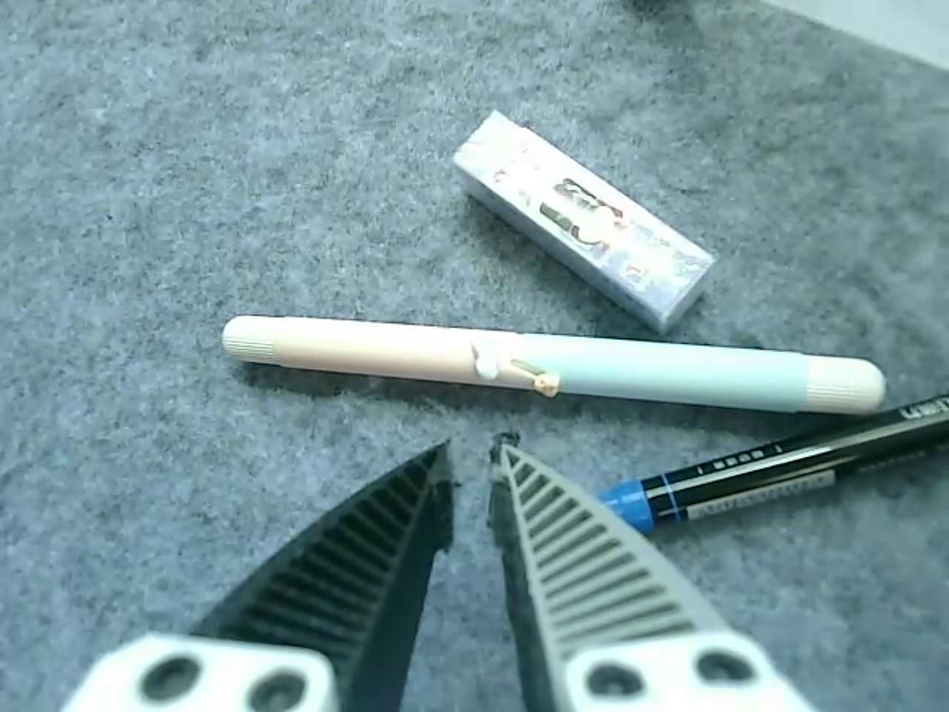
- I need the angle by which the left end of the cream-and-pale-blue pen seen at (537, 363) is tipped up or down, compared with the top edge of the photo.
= 5° up.
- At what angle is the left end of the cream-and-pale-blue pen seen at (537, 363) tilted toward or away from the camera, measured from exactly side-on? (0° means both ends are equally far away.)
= 9° away.
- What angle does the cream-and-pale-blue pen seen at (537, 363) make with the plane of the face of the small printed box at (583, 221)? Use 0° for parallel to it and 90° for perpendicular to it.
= 1°.
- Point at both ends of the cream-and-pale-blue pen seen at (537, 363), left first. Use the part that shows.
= (222, 336) and (884, 393)
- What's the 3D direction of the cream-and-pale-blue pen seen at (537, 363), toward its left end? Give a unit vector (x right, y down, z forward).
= [-0.97, -0.08, 0.23]
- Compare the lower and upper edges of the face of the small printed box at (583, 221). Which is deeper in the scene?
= Upper.
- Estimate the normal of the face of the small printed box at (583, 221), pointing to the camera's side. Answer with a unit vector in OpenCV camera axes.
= [-0.23, -0.18, -0.96]
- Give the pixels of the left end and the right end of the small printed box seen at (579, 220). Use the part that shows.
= (465, 139) and (693, 302)
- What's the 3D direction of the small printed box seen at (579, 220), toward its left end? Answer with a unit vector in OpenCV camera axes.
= [-0.73, -0.62, 0.30]
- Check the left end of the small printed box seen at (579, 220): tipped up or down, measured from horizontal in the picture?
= Up.
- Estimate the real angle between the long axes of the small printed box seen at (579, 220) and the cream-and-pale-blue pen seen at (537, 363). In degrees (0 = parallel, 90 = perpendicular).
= 34°.
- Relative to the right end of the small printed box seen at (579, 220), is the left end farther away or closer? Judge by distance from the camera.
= Farther away.
